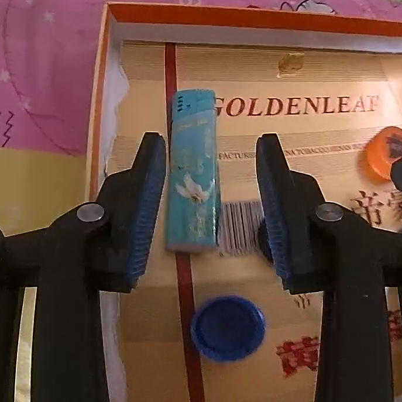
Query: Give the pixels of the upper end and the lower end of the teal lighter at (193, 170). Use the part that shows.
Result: (193, 88) and (193, 252)
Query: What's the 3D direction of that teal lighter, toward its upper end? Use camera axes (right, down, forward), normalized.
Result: (-0.01, -0.95, 0.32)
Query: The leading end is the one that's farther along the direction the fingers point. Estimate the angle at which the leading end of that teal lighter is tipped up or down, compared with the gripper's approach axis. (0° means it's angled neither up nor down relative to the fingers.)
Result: Up by 32 degrees
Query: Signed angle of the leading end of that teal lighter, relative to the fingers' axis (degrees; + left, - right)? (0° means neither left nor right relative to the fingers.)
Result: 2
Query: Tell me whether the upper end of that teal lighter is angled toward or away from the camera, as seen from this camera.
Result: Away from the camera
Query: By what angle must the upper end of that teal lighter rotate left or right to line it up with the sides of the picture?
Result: 0 degrees
